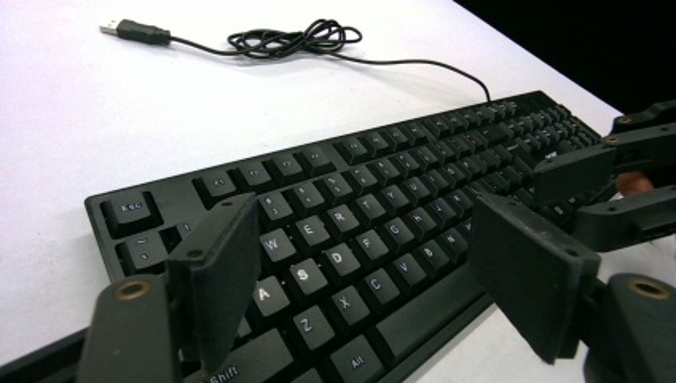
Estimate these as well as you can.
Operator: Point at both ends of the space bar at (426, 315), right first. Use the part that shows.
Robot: (474, 277) and (377, 353)
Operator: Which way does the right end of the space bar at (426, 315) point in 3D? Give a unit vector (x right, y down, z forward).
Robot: (0.77, -0.27, 0.58)
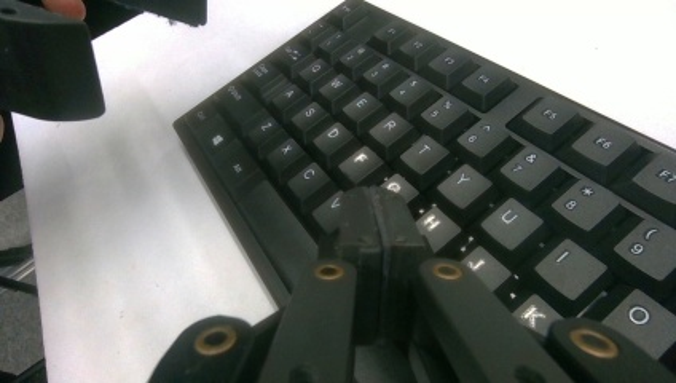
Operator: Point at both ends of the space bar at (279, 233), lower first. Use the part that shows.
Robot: (309, 277) and (250, 189)
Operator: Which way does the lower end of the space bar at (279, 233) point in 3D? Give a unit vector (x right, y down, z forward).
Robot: (0.55, 0.61, -0.57)
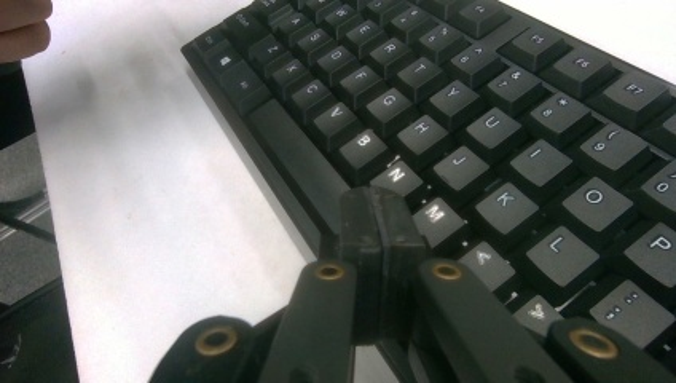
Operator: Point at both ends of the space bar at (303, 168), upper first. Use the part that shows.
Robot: (262, 105) and (341, 228)
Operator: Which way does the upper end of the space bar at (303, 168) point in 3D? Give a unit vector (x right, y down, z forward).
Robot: (-0.48, -0.71, 0.52)
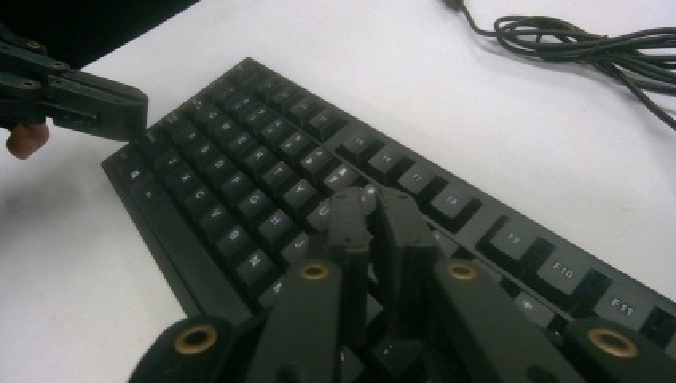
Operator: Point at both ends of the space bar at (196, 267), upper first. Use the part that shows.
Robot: (154, 206) and (238, 327)
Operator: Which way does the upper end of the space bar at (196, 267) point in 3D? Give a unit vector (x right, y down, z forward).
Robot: (-0.66, -0.50, 0.55)
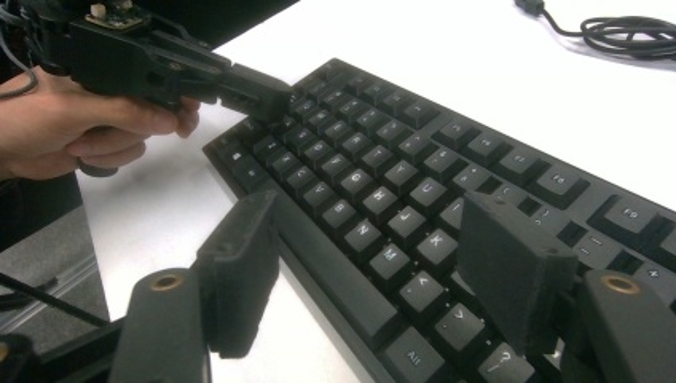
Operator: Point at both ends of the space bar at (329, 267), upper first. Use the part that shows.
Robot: (274, 201) and (388, 337)
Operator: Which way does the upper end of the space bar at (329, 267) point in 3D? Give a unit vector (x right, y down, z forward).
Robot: (-0.56, -0.51, 0.66)
